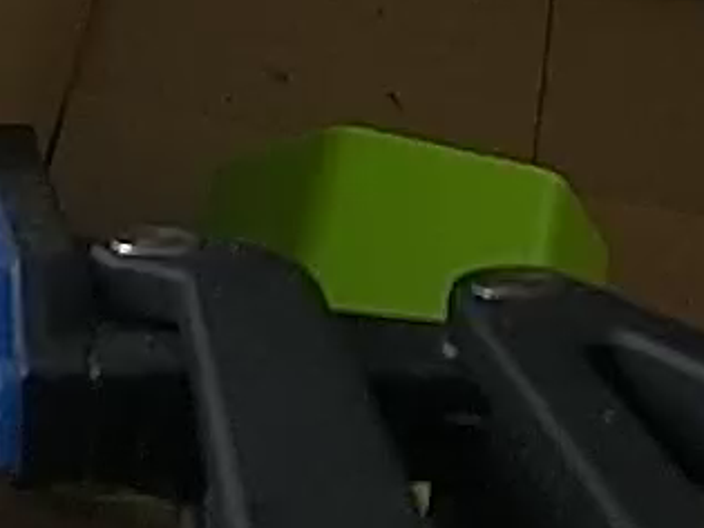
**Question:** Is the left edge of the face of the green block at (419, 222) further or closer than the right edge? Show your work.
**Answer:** Normal (right, down, forward): x=0.10, y=-0.29, z=-0.95
Result: Closer.

